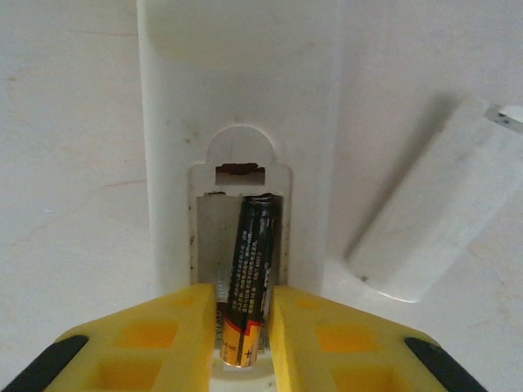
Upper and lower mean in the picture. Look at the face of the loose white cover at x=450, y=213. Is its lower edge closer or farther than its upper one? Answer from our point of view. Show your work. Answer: Normal (right, down, forward): (-0.19, 0.38, -0.91)
Result: farther
